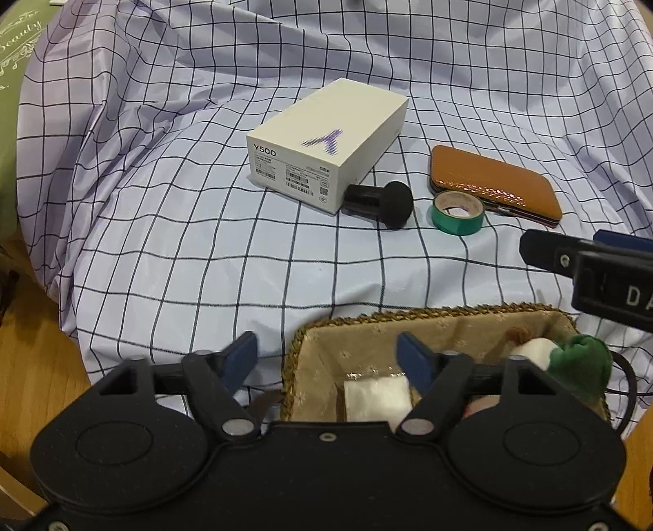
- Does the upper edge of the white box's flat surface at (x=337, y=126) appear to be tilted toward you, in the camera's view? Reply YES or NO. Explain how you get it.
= Normal (right, down, forward): x=0.06, y=-0.56, z=-0.82
Result: NO
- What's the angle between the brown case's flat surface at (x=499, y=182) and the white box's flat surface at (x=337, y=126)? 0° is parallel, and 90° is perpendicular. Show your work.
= Normal (right, down, forward): x=-0.03, y=-0.57, z=-0.82
Other normal: x=0.06, y=-0.56, z=-0.82
Result: 5°.
